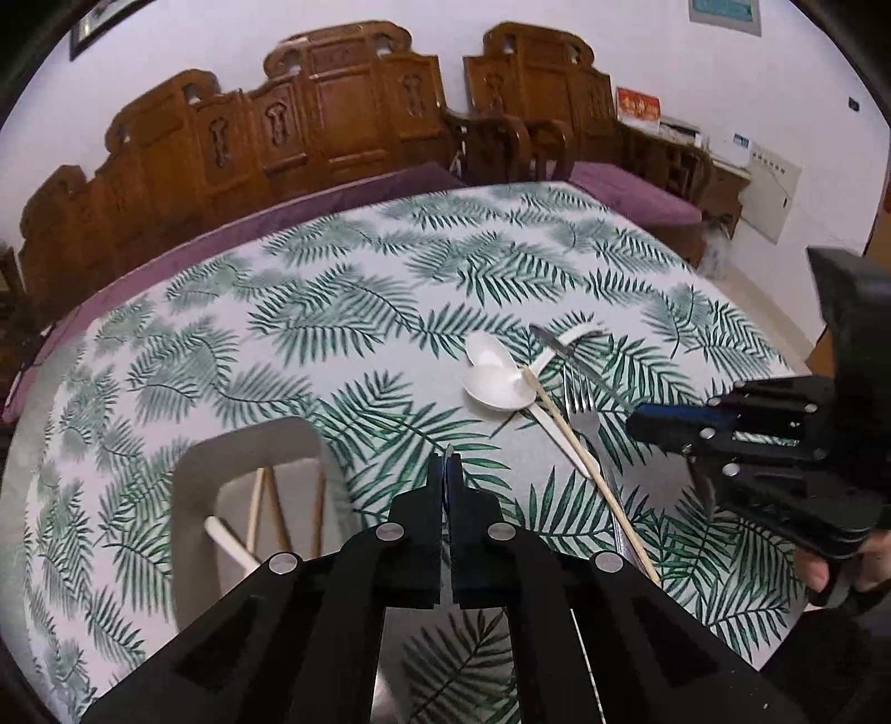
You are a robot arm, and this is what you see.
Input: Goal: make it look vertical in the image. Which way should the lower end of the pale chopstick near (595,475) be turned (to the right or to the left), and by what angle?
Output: Turn it 32 degrees to the left.
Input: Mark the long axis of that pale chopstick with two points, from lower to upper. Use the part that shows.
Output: (660,585) and (523,367)
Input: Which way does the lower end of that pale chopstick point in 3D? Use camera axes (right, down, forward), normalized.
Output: [0.41, 0.72, -0.56]
